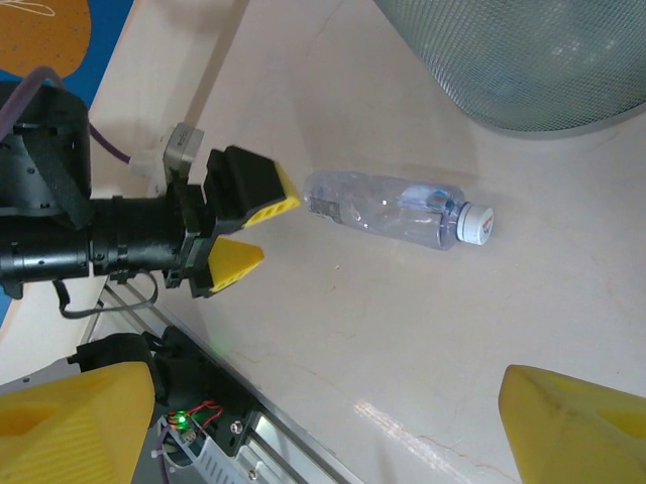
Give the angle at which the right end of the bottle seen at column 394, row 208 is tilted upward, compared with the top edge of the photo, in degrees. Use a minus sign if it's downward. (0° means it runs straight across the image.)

-13

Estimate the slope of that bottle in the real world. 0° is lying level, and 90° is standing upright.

8 deg

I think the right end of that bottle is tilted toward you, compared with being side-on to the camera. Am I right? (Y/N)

Y

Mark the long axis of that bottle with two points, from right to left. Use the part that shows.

column 491, row 230 and column 304, row 188

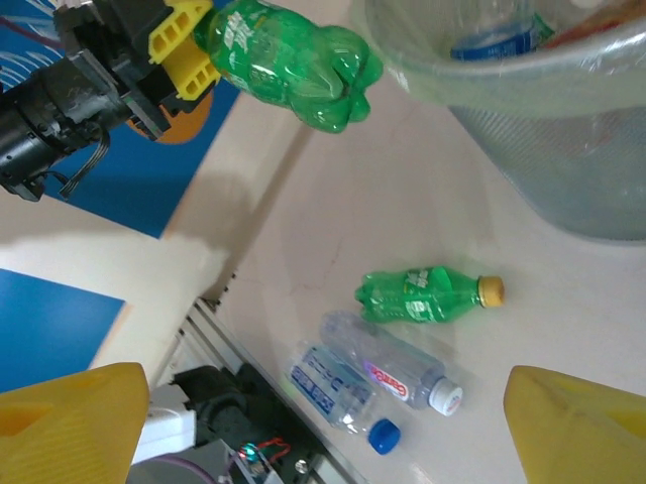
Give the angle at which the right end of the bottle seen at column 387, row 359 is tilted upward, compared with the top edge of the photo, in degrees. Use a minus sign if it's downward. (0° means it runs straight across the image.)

-32

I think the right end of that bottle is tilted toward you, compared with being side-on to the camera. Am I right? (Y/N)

Y

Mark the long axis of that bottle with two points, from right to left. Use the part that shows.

column 459, row 404 and column 321, row 319

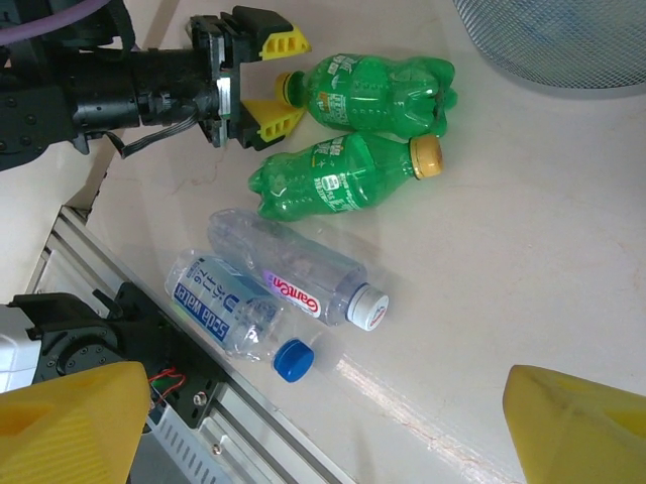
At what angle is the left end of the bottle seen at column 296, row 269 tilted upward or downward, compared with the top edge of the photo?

30 deg up

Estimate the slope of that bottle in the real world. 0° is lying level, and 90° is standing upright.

1 deg

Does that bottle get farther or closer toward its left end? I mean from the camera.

farther

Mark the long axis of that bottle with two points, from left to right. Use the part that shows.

column 209, row 219 and column 382, row 318

